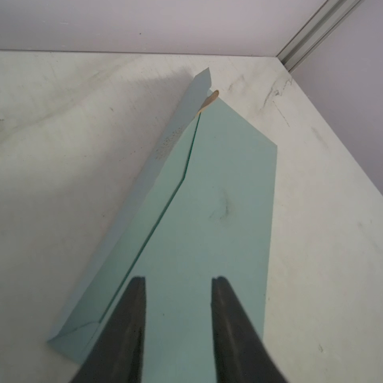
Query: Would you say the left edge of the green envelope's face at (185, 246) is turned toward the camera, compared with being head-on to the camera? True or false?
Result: true
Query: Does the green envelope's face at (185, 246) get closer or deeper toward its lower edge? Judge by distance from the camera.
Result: closer
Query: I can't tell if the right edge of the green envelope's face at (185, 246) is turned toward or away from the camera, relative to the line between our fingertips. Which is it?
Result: away
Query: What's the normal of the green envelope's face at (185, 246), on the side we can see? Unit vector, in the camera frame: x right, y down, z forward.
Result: (0.52, -0.42, -0.74)
